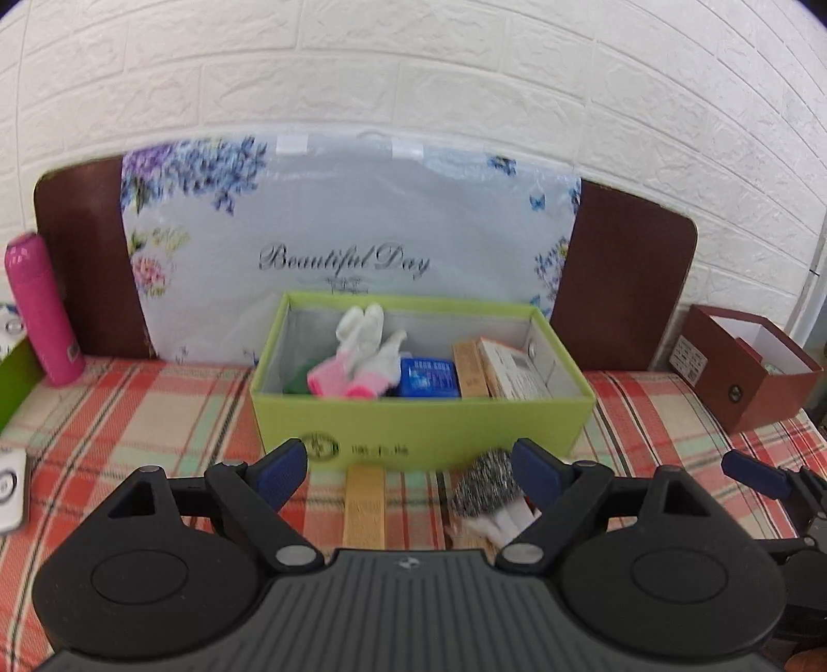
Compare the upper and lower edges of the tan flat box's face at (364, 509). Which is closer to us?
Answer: The lower edge
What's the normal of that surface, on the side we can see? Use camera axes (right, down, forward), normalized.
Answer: x=0.08, y=-0.83, z=-0.55
